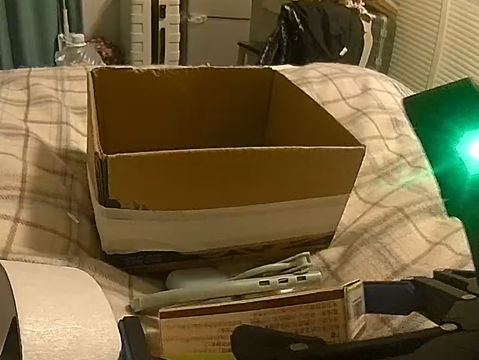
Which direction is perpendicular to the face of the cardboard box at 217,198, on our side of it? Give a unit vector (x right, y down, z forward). (0.37, 0.51, -0.78)
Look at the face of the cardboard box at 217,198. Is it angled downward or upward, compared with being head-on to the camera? Downward.
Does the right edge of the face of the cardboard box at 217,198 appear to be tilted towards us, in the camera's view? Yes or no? No.
